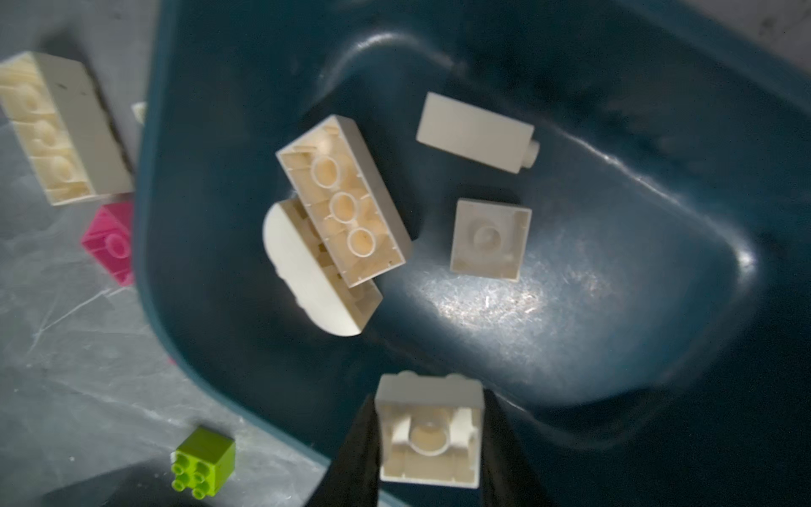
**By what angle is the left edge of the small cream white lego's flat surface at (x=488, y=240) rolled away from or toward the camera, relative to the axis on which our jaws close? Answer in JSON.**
{"direction": "away", "degrees": 6}

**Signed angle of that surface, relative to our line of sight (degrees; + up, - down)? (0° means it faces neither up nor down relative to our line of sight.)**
-12

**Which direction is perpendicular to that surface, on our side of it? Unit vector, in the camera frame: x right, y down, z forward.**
[-0.16, 0.24, -0.96]

